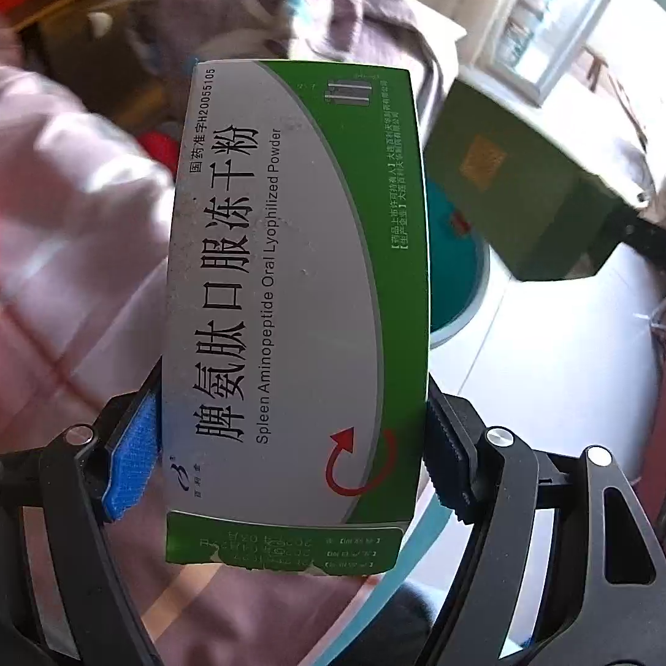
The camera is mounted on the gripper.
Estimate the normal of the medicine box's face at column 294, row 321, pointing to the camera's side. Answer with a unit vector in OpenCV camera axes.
(0.08, 0.02, -1.00)
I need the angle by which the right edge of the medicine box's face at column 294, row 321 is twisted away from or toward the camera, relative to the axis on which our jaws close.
3° toward.
